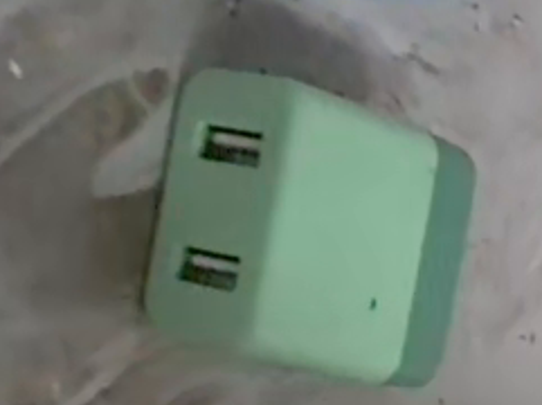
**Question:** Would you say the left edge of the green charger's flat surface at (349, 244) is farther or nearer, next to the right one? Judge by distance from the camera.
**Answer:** nearer

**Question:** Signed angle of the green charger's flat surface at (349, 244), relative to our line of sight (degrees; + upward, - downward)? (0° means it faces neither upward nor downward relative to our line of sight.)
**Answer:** -10

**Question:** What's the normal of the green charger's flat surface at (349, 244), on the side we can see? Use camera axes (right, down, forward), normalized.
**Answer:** (0.66, 0.11, -0.75)

